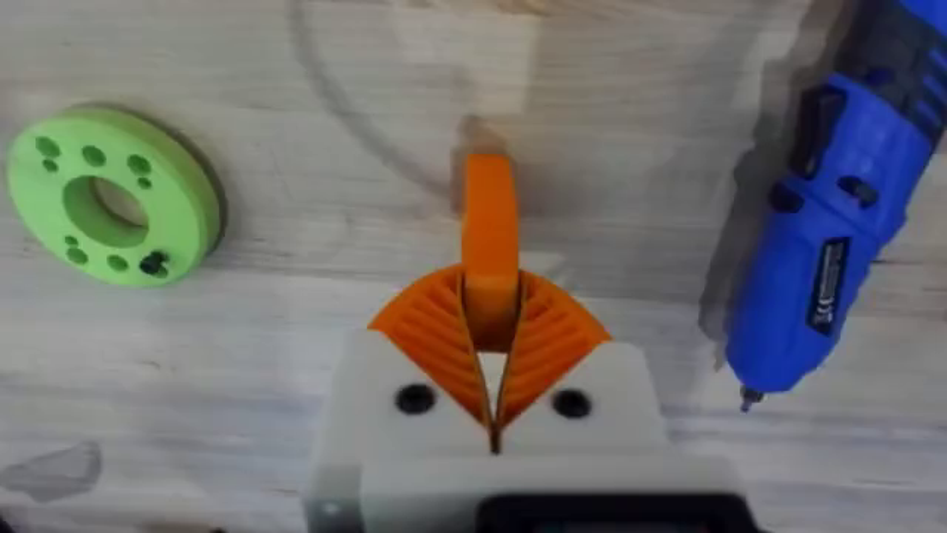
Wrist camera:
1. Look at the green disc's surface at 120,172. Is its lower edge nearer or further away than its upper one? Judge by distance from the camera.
Further away.
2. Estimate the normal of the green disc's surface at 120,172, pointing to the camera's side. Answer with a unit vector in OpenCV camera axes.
[-0.05, 0.57, -0.82]
